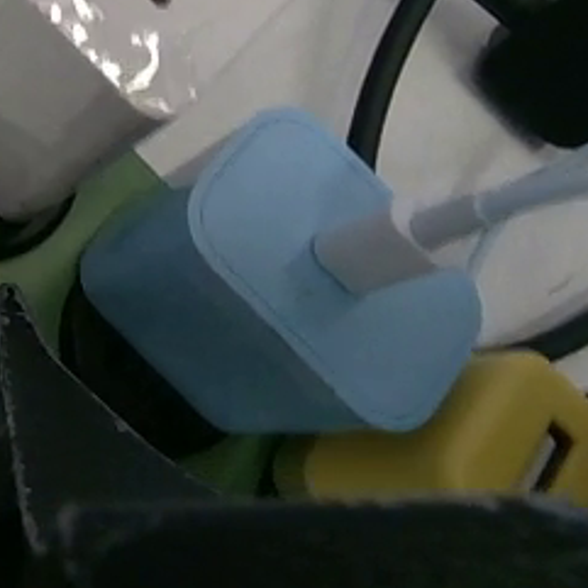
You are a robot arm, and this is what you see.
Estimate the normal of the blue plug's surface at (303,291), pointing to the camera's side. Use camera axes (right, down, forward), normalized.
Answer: [0.50, -0.13, -0.86]
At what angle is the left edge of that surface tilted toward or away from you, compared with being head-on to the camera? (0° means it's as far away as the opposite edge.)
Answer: 31 deg toward
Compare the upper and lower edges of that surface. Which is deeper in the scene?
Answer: upper
